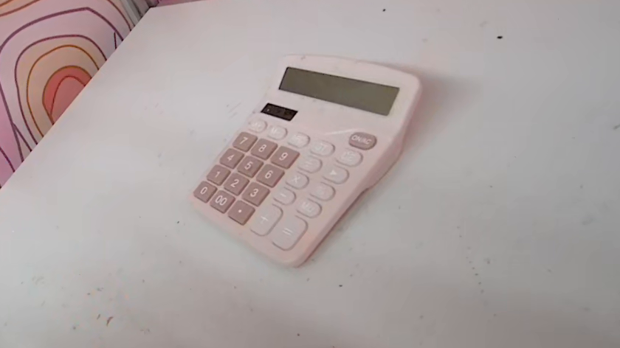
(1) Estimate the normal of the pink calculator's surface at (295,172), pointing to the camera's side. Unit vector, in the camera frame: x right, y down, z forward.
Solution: x=-0.36, y=-0.56, z=-0.74
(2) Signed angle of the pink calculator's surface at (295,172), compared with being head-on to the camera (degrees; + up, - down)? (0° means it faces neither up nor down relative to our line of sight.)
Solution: 38
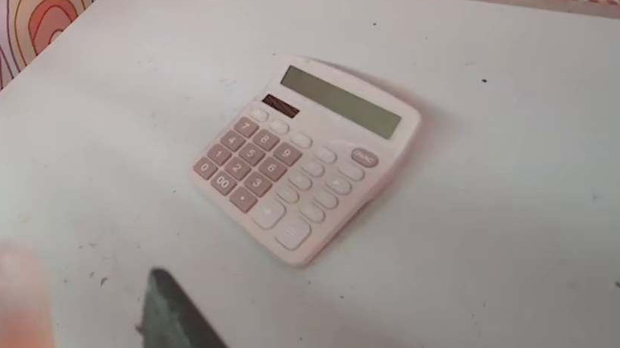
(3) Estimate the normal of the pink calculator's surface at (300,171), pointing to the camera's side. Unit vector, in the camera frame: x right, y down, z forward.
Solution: x=-0.19, y=-0.52, z=-0.83
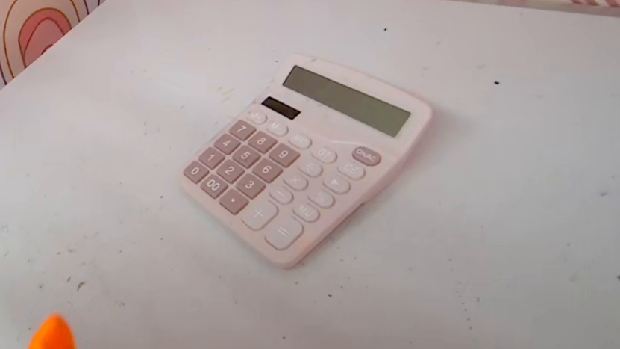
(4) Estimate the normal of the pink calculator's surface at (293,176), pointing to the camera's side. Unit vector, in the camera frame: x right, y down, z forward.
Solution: x=-0.14, y=-0.60, z=-0.79
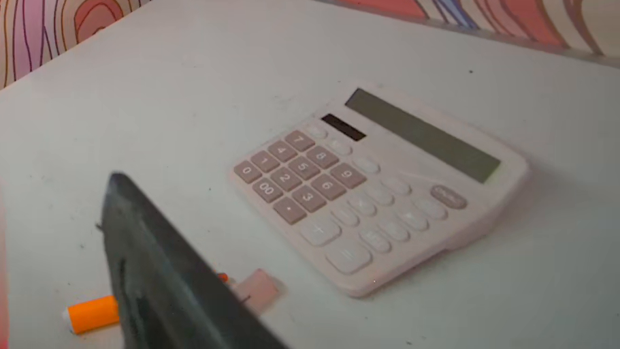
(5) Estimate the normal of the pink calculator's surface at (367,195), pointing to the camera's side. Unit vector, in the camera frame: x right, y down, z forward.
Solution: x=-0.16, y=-0.67, z=-0.73
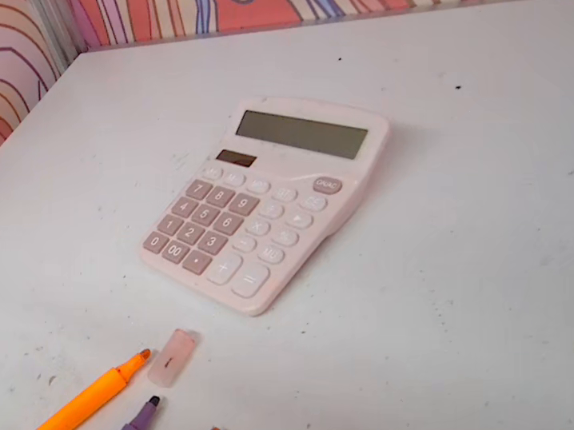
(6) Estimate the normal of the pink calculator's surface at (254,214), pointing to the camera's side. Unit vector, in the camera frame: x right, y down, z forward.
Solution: x=-0.25, y=-0.63, z=-0.73
